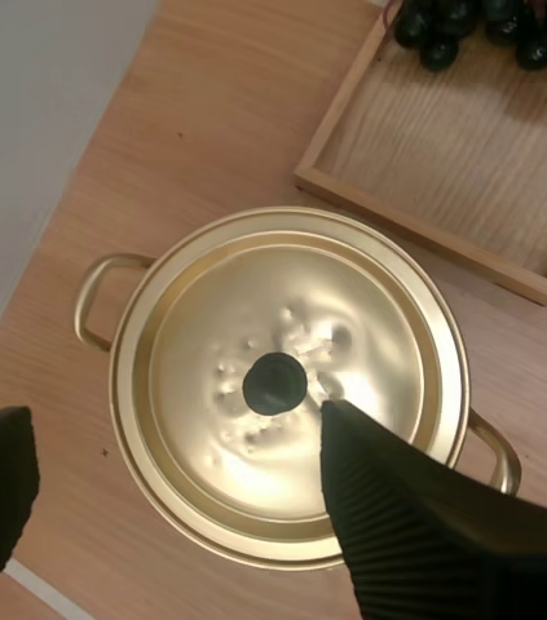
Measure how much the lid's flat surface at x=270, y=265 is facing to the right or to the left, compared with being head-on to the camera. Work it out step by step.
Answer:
Normal (right, down, forward): x=-0.14, y=-0.05, z=-0.99
Result: 8 degrees left
